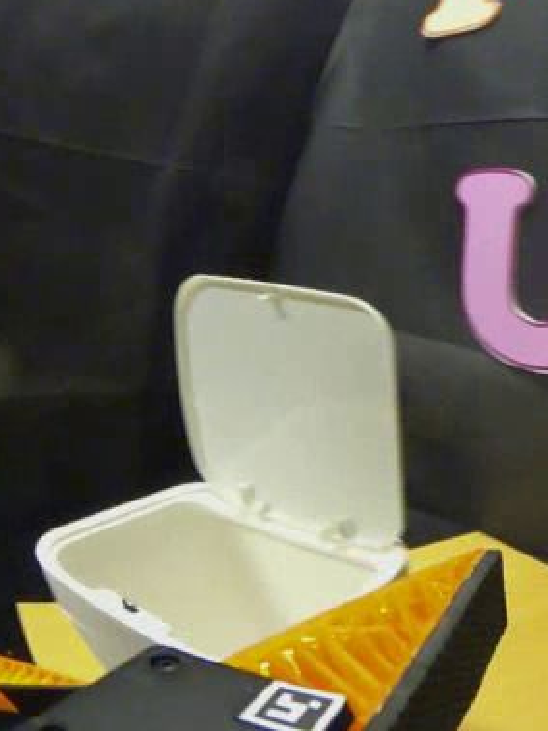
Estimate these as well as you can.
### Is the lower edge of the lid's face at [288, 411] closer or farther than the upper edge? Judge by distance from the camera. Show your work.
Normal (right, down, forward): [-0.64, 0.22, -0.74]
Result: farther

